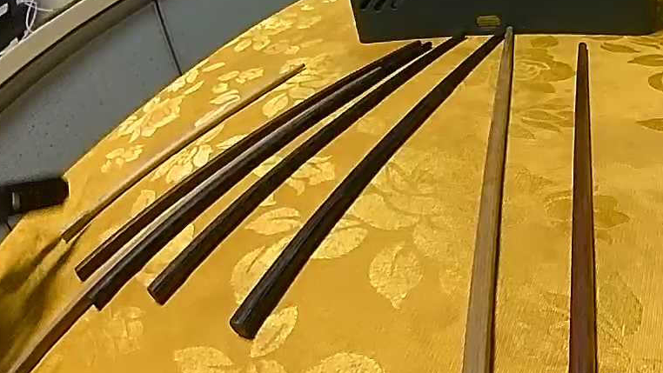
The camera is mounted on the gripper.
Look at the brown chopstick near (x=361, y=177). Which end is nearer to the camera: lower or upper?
The lower end.
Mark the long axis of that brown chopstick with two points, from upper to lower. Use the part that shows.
(x=502, y=33) and (x=237, y=333)
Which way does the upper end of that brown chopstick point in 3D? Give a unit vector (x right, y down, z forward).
x=0.55, y=-0.59, z=0.59
